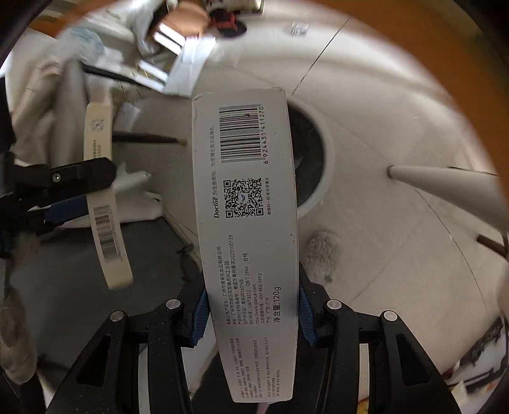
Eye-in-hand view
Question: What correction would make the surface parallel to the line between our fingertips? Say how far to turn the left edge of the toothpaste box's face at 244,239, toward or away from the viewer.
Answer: turn it 1° away from the viewer

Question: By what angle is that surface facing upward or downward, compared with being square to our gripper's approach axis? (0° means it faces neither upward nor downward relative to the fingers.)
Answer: 11° upward

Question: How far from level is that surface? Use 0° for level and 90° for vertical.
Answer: 22°

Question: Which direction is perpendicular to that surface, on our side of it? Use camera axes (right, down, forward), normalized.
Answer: (0.02, 0.02, -1.00)

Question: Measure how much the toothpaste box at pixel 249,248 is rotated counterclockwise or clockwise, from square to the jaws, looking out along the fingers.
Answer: 4° counterclockwise

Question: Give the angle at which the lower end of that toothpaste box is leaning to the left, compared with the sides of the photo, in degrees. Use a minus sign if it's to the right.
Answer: -4

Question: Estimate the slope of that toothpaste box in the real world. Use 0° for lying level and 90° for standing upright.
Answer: 12°

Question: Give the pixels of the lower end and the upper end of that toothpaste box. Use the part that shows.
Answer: 262,403 and 239,89

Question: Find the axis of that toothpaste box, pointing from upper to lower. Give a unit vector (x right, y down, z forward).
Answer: (0.07, 1.00, 0.02)

